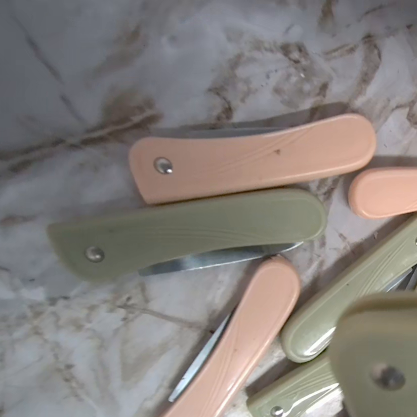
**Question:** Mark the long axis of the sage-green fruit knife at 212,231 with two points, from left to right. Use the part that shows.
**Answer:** 59,260 and 325,210

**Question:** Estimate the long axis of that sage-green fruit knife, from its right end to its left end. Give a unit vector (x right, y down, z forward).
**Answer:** (-0.97, 0.24, 0.08)

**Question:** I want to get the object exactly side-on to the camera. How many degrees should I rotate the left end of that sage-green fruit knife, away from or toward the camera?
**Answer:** turn it toward the camera by 6°

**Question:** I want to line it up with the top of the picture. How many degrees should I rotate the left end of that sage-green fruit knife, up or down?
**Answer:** turn it up by 11°

